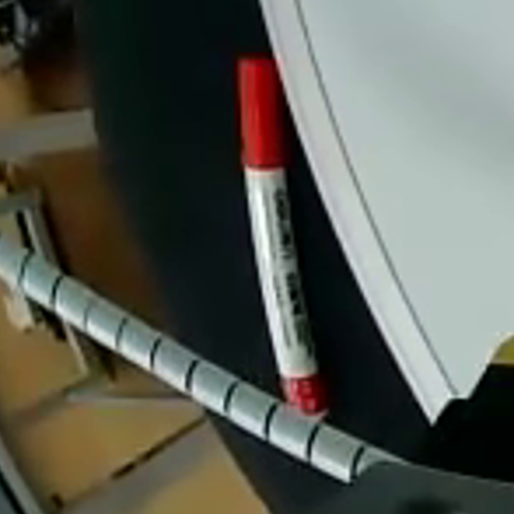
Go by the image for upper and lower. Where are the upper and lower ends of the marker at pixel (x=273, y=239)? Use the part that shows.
(x=258, y=61) and (x=310, y=415)
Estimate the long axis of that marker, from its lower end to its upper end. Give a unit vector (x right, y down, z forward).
x=-0.11, y=-0.94, z=-0.33
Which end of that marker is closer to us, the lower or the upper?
upper
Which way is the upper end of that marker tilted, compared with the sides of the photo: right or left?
left
